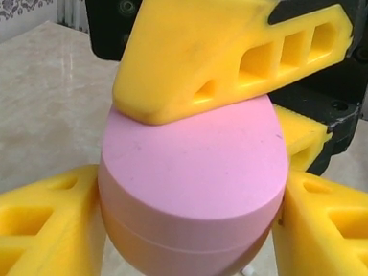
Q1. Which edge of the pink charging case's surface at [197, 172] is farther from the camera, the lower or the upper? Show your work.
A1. Normal (right, down, forward): [0.07, -0.71, -0.70]
Result: upper

